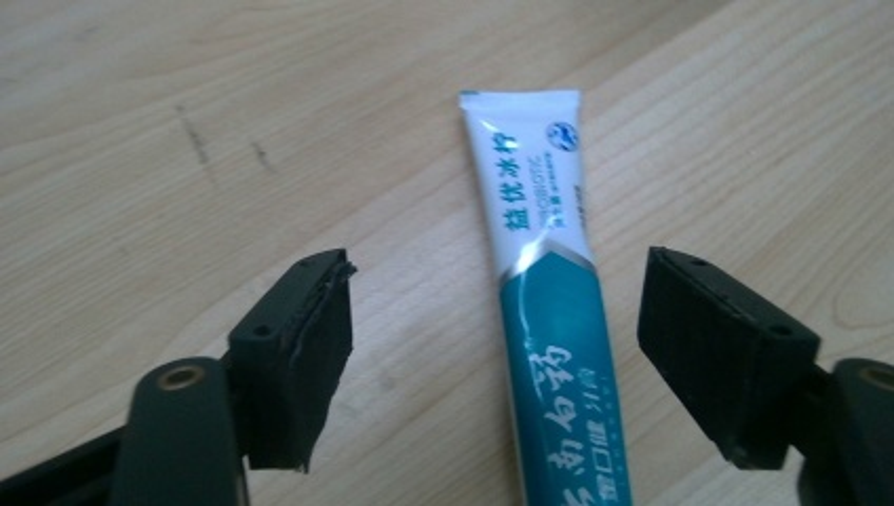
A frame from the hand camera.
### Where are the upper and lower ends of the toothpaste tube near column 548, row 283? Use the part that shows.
column 511, row 80 and column 587, row 505

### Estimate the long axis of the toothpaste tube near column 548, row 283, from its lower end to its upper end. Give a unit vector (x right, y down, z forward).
[-0.10, -0.94, 0.32]

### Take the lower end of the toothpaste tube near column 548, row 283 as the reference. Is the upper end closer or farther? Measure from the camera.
farther

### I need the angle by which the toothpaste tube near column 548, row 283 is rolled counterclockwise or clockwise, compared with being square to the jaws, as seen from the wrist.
7° CCW

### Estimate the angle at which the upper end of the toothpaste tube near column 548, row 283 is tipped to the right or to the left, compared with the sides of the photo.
10° left

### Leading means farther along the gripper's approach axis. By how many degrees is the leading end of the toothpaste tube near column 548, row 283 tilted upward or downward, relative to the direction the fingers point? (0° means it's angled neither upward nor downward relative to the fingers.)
54° up

